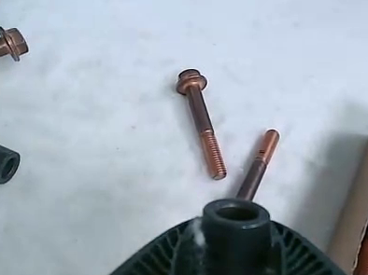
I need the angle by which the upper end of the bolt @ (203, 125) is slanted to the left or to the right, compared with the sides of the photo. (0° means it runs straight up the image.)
Left by 18°.

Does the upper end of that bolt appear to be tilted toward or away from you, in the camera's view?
Away.

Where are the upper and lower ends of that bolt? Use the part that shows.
(186, 69) and (220, 179)

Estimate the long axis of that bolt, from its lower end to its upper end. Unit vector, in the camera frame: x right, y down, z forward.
x=-0.23, y=-0.84, z=0.49

